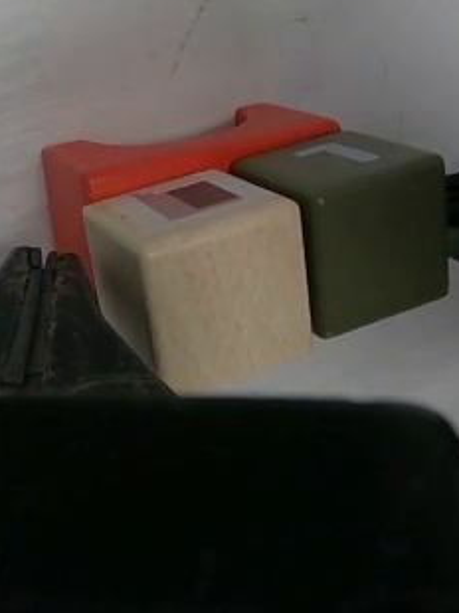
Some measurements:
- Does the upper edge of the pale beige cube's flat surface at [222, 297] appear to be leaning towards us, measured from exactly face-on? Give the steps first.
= Normal (right, down, forward): [0.49, 0.34, -0.80]
Result: Yes
